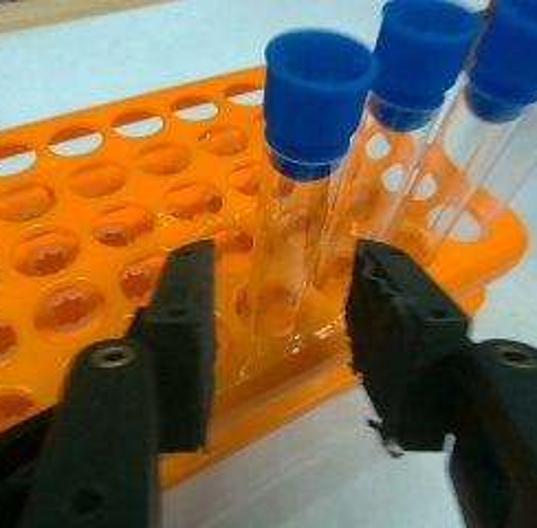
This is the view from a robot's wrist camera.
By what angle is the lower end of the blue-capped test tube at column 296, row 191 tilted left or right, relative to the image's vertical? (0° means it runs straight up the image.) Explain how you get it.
Ends: lower column 266, row 336; upper column 329, row 32
Result: Left by 12°
